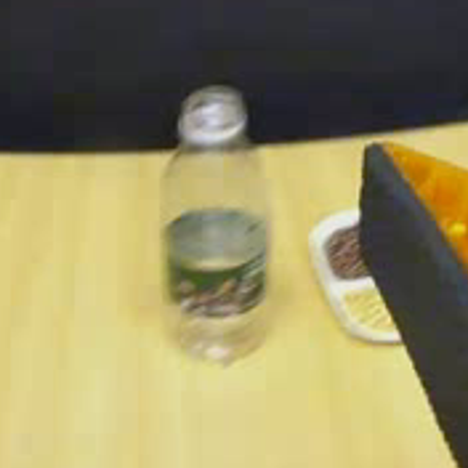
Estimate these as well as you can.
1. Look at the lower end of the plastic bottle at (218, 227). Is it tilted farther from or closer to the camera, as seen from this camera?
farther
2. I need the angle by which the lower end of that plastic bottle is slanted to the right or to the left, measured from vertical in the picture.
2 degrees right
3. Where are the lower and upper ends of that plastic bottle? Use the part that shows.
(221, 363) and (214, 88)
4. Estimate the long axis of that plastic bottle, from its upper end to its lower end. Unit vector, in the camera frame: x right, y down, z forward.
[0.02, 0.83, 0.56]
